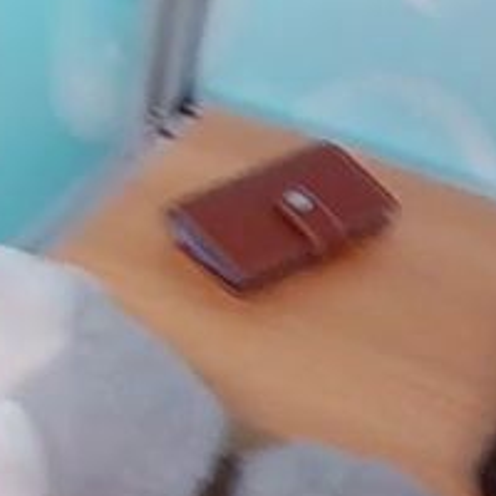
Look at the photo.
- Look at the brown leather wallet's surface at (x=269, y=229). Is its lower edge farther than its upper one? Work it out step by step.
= Normal (right, down, forward): [0.06, -0.76, -0.65]
Result: No
